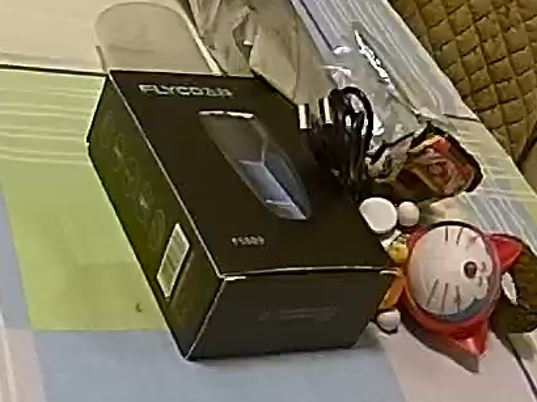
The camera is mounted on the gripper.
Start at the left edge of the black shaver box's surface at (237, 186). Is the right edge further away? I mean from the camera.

Yes.

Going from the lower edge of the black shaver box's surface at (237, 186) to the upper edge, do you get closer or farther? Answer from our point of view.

Farther.

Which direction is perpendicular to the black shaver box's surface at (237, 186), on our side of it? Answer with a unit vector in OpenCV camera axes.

x=0.33, y=-0.76, z=-0.56

